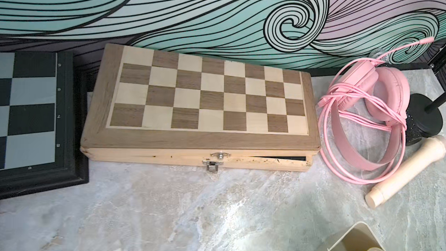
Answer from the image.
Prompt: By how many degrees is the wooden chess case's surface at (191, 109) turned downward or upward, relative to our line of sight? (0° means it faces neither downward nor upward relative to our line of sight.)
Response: Upward by 31°

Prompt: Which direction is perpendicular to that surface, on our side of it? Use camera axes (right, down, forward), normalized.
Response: x=0.01, y=-0.46, z=-0.89

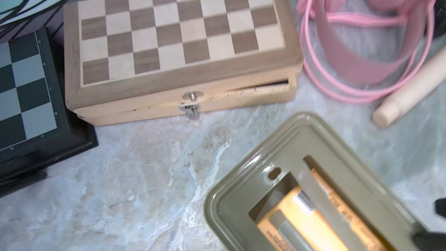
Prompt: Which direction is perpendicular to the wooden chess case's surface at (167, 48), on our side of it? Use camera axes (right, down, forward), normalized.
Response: x=-0.23, y=-0.41, z=-0.88

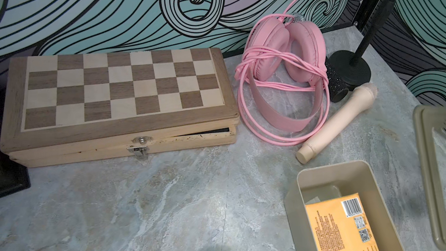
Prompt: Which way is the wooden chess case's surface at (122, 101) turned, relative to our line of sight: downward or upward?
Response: Upward

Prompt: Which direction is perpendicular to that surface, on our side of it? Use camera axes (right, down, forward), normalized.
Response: x=-0.03, y=-0.55, z=-0.83

